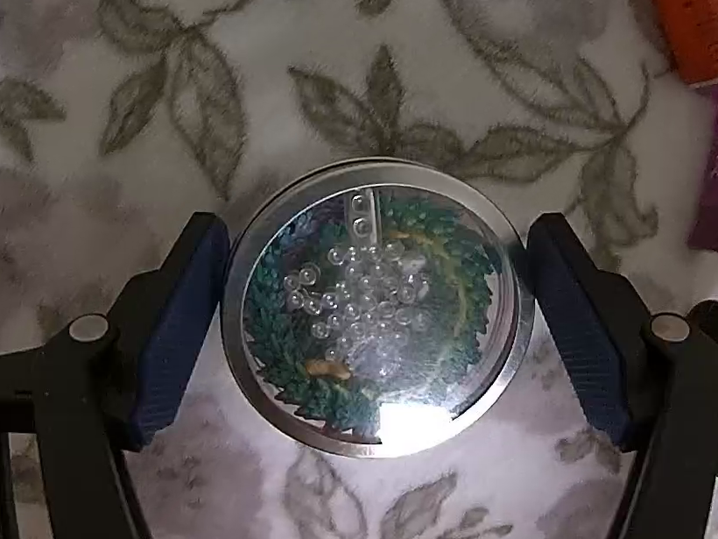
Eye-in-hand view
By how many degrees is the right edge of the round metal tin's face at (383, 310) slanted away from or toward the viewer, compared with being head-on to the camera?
9 degrees away

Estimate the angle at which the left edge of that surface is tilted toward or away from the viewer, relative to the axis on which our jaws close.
7 degrees toward

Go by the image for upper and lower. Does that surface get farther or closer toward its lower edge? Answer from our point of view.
Farther

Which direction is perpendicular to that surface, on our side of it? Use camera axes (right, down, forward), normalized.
x=0.10, y=0.15, z=-0.98

